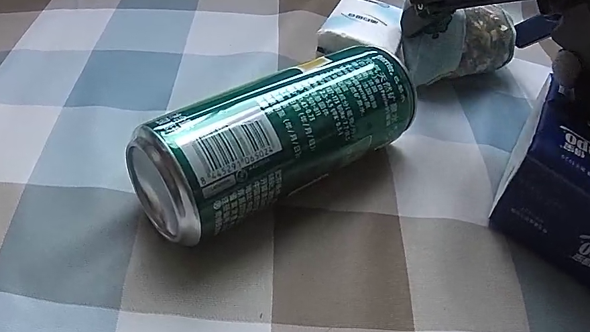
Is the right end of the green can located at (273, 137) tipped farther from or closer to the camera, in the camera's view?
Farther.
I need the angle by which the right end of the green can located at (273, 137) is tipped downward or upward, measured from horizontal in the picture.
Up by 25°.
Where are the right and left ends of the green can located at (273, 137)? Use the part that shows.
(408, 76) and (140, 202)
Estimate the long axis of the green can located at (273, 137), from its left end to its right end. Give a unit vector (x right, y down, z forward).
(0.76, -0.39, 0.52)
